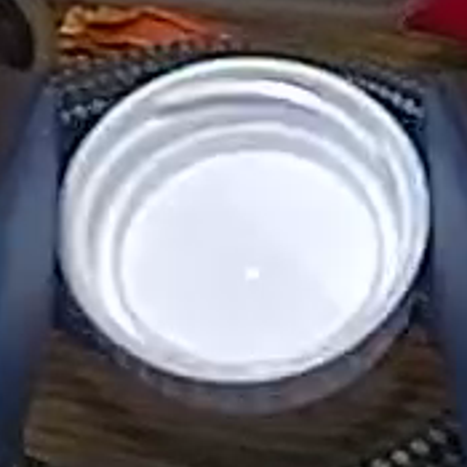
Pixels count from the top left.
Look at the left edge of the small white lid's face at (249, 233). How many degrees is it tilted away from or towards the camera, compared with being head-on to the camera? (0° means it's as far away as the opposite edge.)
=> 2 degrees towards
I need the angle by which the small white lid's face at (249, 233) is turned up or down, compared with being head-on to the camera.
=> 17 degrees up
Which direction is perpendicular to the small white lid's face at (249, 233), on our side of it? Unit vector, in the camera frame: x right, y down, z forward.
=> x=0.02, y=-0.30, z=-0.95
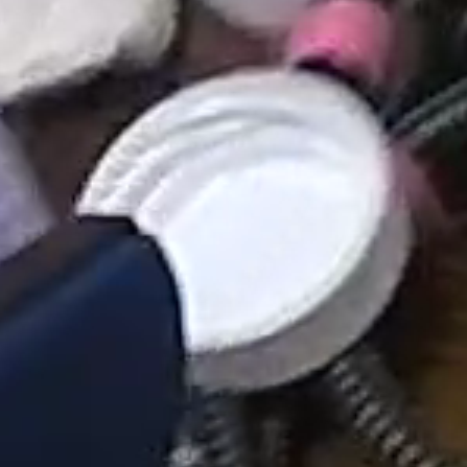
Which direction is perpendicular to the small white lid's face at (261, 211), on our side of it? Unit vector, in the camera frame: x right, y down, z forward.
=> x=-0.34, y=-0.57, z=-0.74
